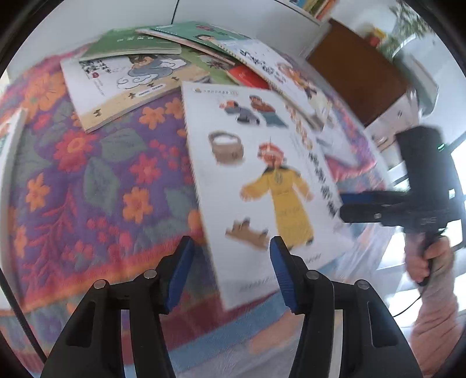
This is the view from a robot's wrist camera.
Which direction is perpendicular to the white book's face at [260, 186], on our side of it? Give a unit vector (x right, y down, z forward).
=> [0.34, -0.35, -0.87]
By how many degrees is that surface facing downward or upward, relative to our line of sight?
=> up by 24°
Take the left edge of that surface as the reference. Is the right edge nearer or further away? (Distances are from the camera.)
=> further away
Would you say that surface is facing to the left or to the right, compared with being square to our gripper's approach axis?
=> right
